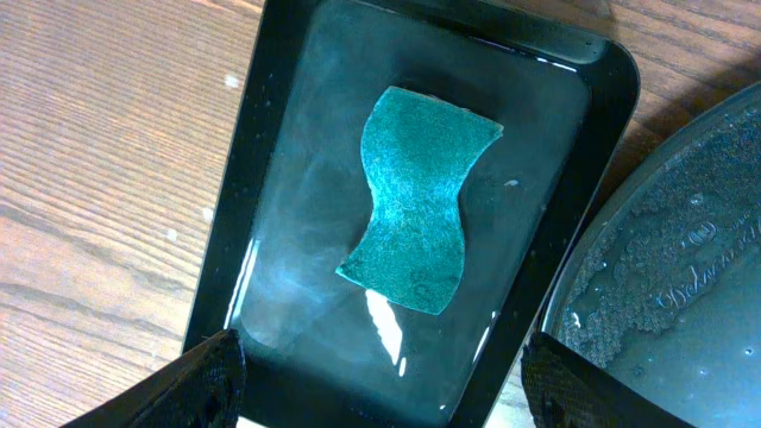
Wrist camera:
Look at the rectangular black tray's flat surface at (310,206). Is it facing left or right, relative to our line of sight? Left.
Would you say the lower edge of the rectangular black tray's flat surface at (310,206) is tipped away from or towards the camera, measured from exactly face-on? Away.
